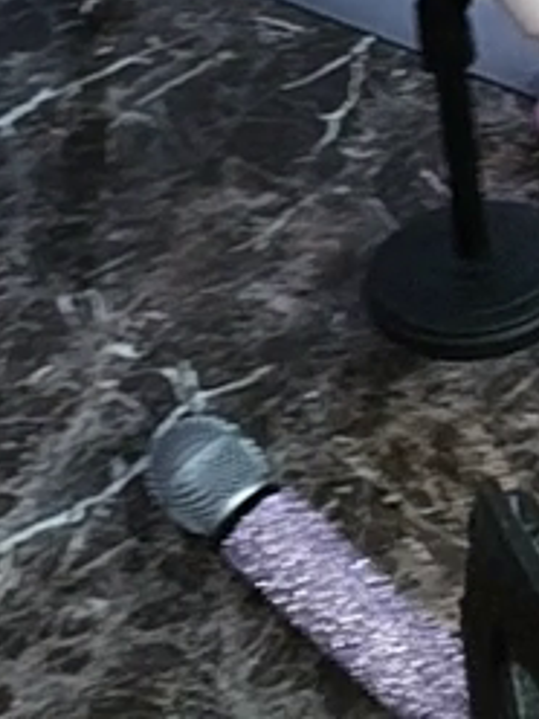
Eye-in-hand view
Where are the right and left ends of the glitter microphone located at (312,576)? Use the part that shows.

(471,711) and (159,434)

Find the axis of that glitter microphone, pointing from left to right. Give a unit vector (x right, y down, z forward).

x=0.72, y=0.63, z=-0.29

